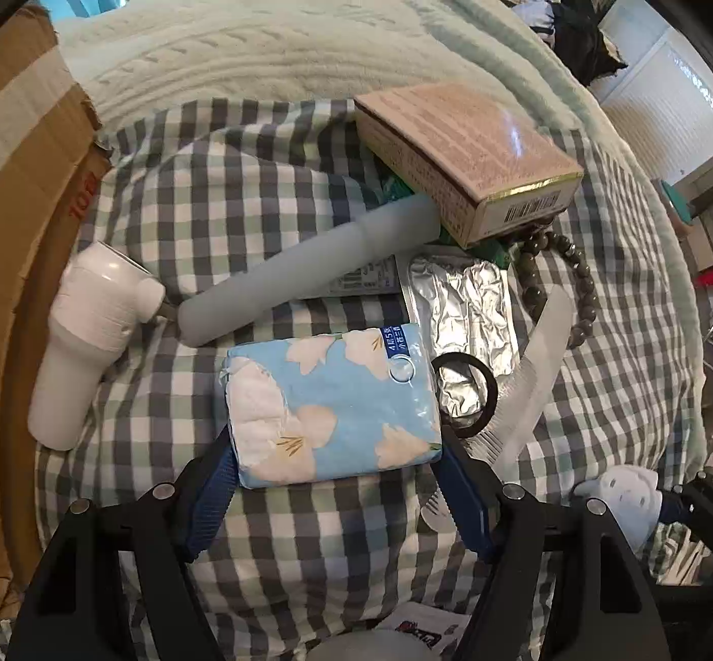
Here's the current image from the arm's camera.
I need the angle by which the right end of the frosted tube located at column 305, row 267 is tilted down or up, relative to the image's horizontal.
26 degrees up.
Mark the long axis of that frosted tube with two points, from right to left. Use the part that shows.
column 437, row 210 and column 179, row 335
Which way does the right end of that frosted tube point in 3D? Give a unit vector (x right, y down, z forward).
[0.90, -0.43, 0.05]
